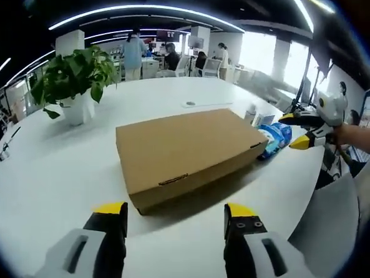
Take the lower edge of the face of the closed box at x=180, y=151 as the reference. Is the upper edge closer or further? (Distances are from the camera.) Further.
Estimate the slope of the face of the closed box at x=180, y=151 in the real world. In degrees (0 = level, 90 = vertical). 1 deg.
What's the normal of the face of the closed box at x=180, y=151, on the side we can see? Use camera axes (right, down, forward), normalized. (0.09, -0.78, -0.62)
